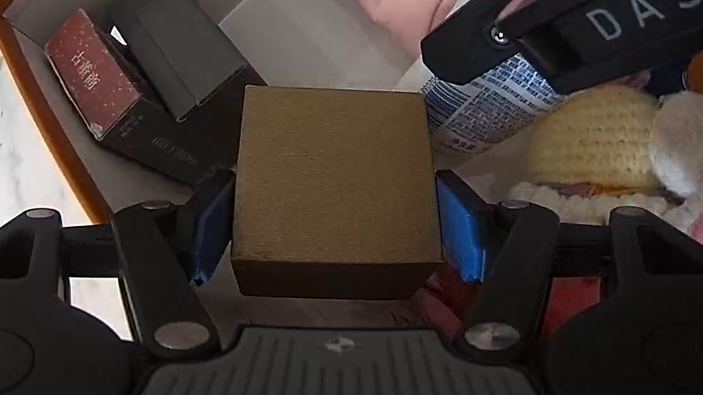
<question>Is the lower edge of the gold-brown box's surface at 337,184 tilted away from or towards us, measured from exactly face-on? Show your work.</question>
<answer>Normal (right, down, forward): (0.03, -0.45, -0.89)
Result: Towards us</answer>
